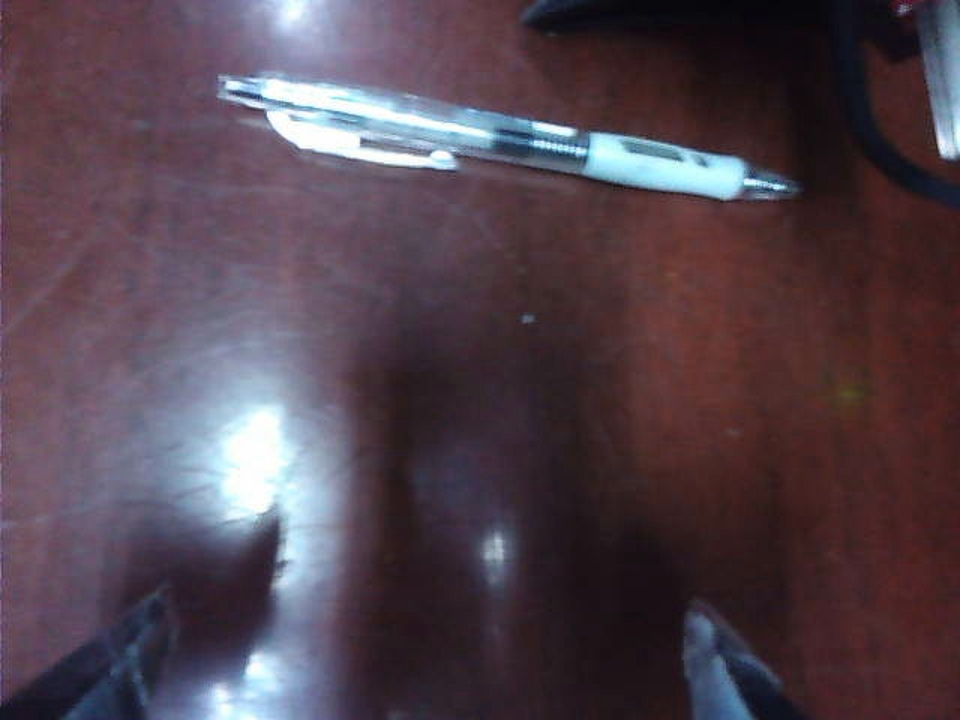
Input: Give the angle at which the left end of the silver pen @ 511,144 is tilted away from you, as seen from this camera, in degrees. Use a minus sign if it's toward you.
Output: -6
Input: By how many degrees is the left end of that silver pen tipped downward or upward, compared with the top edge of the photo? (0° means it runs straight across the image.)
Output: 8° up
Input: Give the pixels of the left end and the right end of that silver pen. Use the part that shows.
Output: 218,102 and 800,184
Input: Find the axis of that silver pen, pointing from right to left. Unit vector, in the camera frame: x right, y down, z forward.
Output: (-0.99, -0.11, -0.08)
